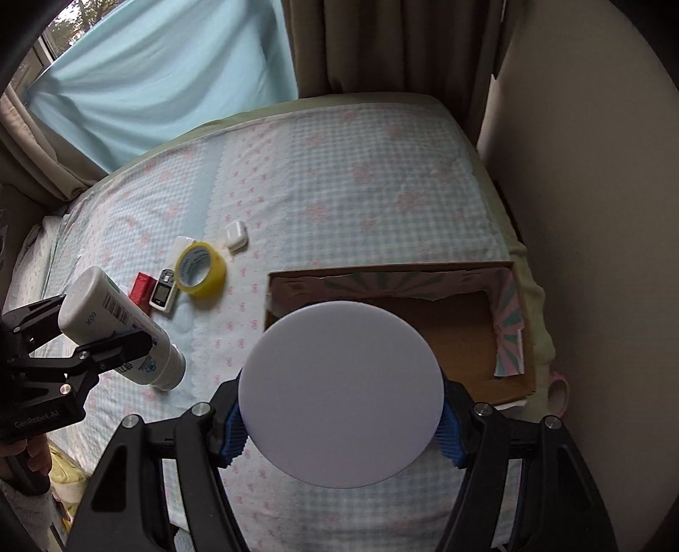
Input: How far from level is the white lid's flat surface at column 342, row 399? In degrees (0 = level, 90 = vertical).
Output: 11 degrees
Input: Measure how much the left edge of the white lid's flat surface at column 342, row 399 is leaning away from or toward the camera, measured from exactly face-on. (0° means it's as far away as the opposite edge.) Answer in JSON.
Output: {"direction": "away", "degrees": 2}
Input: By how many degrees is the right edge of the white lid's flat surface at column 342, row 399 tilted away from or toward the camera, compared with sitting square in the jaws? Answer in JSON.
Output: {"direction": "toward", "degrees": 2}
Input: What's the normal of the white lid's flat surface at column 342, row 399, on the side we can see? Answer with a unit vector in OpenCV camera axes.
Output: [-0.04, -0.17, -0.99]
